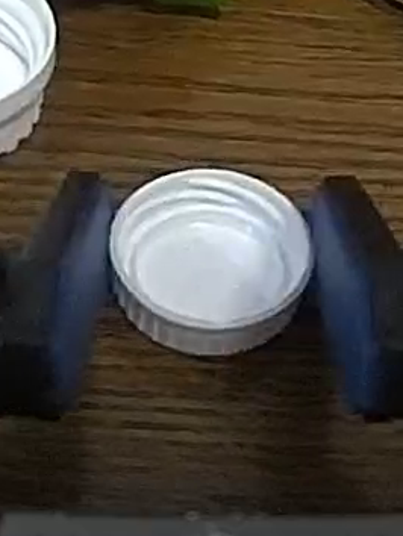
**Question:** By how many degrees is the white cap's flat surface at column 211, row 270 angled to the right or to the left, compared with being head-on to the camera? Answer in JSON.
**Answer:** {"direction": "left", "degrees": 1}

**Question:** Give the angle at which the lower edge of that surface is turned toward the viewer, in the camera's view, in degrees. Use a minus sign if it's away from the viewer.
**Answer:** 18

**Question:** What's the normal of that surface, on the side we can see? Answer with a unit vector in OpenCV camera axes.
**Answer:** x=-0.03, y=-0.31, z=-0.95

